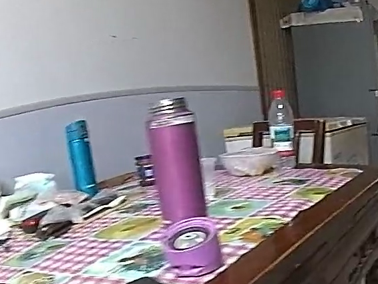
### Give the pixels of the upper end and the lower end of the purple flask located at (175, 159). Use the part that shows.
(168, 98) and (182, 220)

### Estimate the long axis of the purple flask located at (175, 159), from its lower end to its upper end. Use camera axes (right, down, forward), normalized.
(-0.11, -0.99, -0.04)

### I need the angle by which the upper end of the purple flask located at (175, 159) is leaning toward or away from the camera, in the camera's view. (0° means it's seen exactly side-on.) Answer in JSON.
{"direction": "toward", "degrees": 5}

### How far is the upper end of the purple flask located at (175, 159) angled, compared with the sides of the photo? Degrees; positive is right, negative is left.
-7

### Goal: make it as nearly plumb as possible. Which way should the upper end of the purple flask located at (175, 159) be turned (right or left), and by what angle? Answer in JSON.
{"turn": "left", "degrees": 3}

